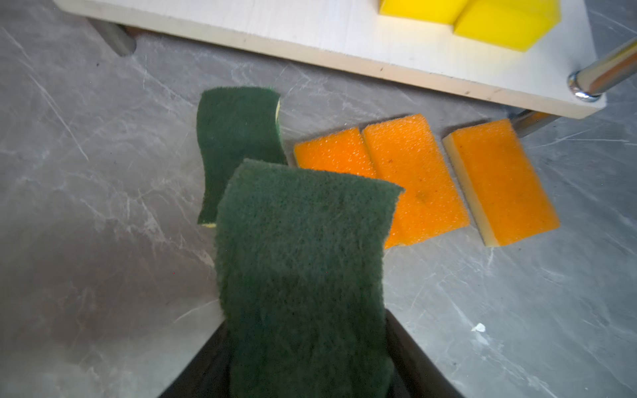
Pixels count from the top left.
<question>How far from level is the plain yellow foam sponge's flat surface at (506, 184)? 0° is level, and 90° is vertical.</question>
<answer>1 deg</answer>
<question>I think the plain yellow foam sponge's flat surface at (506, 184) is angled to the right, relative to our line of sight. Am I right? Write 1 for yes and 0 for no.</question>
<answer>1</answer>
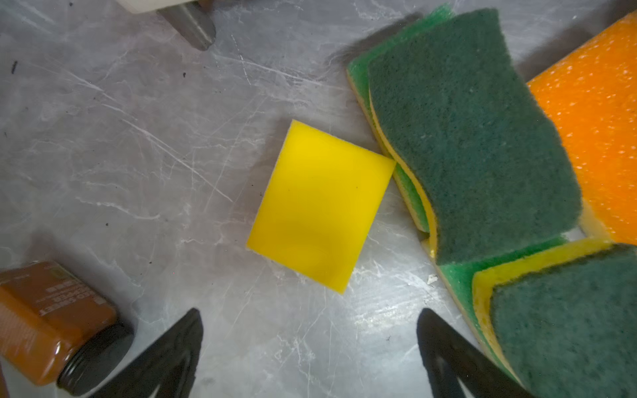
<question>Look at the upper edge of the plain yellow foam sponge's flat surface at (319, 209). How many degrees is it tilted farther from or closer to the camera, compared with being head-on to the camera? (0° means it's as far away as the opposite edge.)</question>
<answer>4 deg closer</answer>
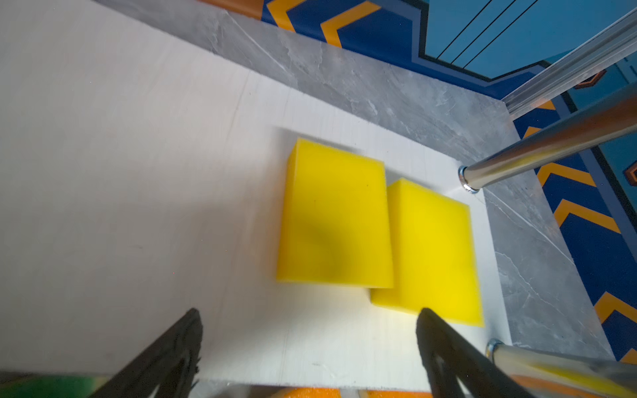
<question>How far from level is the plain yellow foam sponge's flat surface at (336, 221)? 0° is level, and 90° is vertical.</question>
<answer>0 deg</answer>
